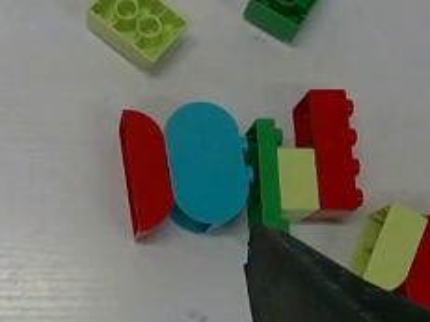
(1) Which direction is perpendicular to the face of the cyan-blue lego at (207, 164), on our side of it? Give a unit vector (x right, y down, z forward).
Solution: [0.18, -0.26, -0.95]
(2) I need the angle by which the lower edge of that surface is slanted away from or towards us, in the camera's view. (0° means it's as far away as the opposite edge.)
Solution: 15 degrees towards us.
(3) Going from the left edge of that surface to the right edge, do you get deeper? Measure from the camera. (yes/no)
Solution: Yes.
